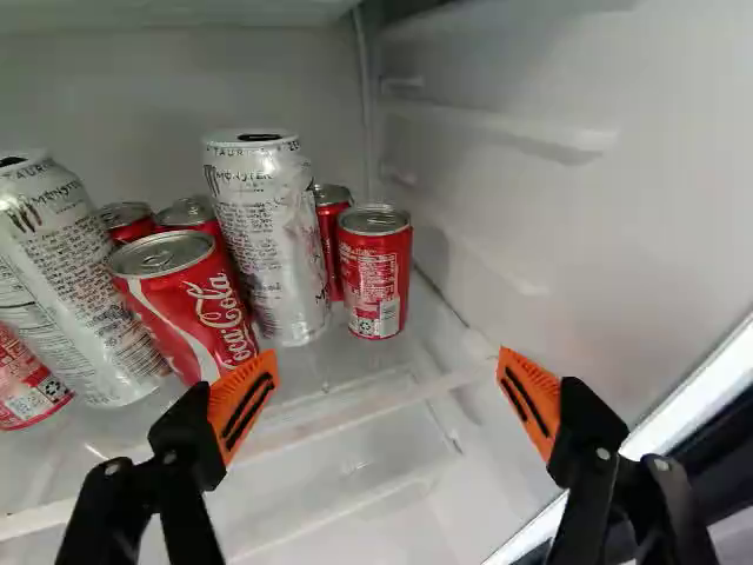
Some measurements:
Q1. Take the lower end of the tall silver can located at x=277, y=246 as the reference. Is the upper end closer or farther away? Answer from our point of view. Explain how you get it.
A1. Ends: upper x=245, y=130; lower x=304, y=345
Axis, lower to upper (right, down, forward): [-0.06, -0.86, -0.51]
Result: Closer.

